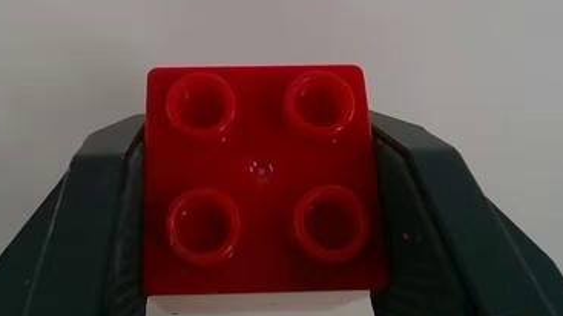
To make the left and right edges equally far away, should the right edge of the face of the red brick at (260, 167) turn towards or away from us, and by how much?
turn it towards us by 2°
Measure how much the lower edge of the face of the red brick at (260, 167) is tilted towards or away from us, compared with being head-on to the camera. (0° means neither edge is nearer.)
towards by 14°
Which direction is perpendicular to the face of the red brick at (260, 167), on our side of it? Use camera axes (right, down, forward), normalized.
x=0.07, y=-0.25, z=-0.97
